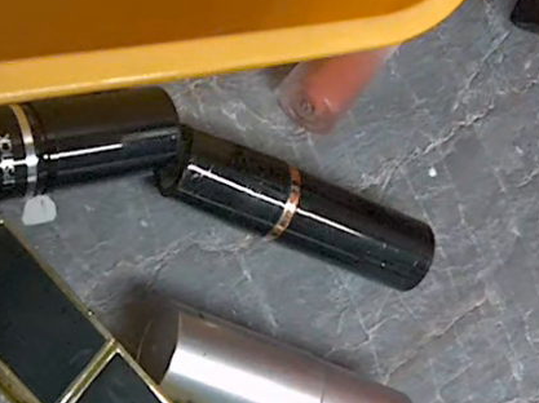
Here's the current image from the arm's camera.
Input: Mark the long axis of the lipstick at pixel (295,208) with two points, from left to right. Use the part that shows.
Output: (165,154) and (430,265)
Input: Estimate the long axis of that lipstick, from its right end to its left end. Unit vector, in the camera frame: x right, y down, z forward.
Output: (-0.81, -0.32, -0.48)
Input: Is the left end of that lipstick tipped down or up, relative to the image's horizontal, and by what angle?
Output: 23° up
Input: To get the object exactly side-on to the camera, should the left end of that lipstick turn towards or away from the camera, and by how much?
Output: Turn it 32° away from the camera
